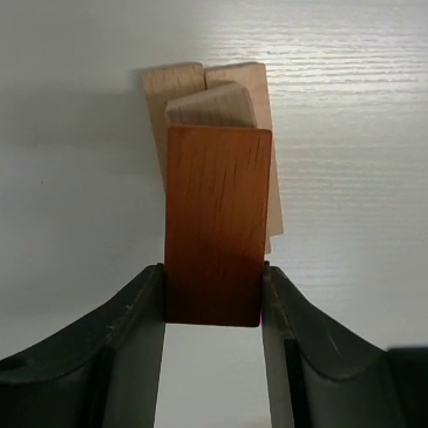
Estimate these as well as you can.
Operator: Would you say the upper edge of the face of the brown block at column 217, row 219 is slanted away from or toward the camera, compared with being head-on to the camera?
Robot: toward
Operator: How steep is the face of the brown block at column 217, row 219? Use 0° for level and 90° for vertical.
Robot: 11°
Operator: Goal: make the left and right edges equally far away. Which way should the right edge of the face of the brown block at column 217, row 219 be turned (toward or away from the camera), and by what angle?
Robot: turn it away from the camera by 3°
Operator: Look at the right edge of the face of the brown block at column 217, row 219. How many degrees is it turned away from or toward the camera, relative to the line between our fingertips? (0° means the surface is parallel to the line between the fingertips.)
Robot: toward by 2°
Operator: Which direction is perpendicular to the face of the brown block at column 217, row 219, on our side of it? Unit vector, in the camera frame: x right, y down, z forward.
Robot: x=-0.06, y=0.20, z=-0.98
